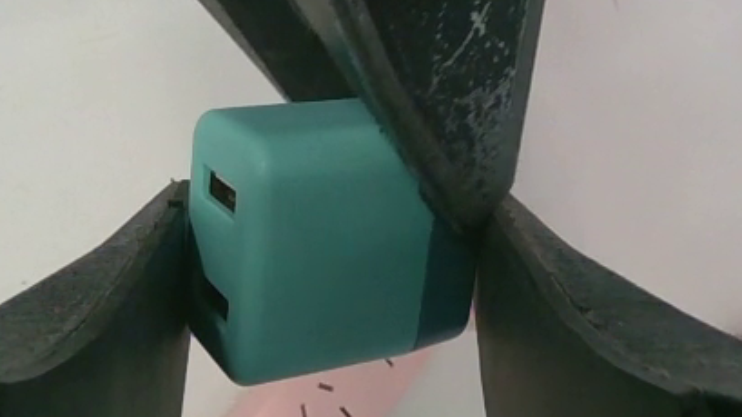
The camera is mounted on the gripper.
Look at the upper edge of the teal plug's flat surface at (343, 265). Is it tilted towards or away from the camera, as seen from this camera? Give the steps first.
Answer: Normal (right, down, forward): x=0.46, y=0.35, z=-0.82
Result: towards the camera
